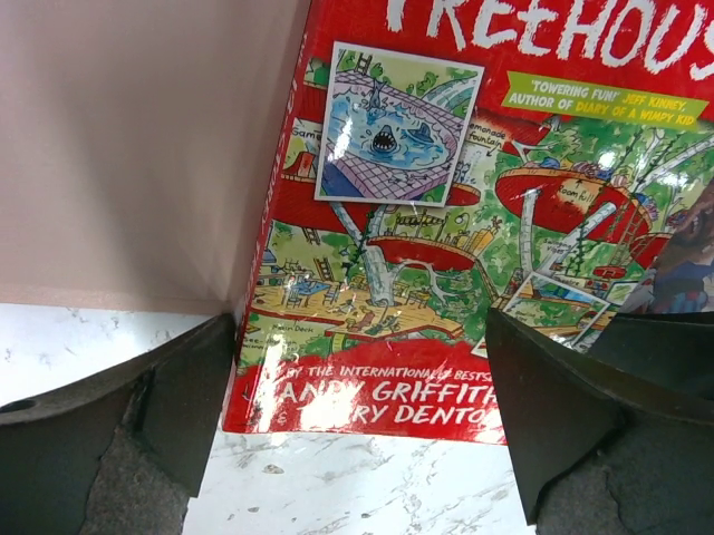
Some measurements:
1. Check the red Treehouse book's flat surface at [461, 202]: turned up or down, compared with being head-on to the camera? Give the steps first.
Normal (right, down, forward): [0.17, 0.52, -0.84]
Result: down
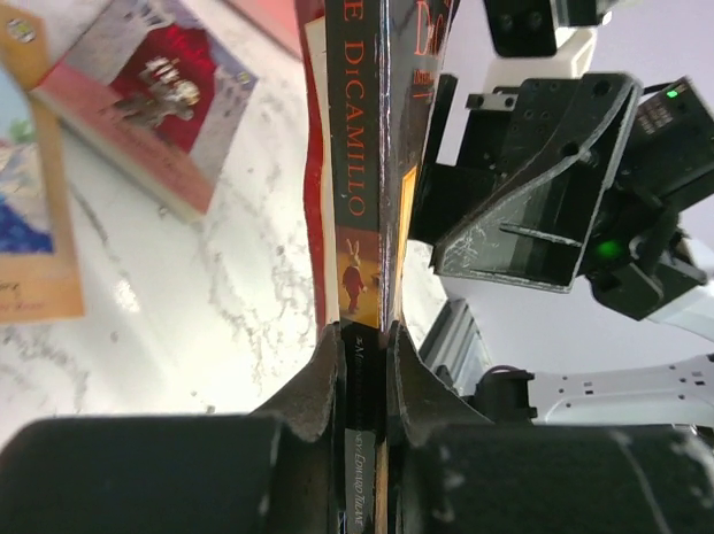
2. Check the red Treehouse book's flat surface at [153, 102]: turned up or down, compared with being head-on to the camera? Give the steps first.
Normal (right, down, forward): [0.81, -0.33, -0.48]
Result: up
